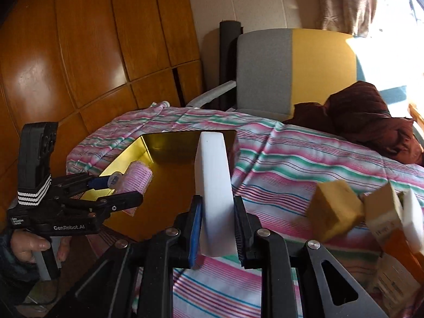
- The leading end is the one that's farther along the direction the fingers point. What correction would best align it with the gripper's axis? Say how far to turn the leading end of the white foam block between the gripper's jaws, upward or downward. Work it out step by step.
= Ends: upper (209, 131); lower (221, 257)
Axis, lower to upper (right, down, forward): (-0.07, -0.86, 0.51)
Fingers: (0.02, -0.27, 0.96)
Result: Turn it down by 43 deg.
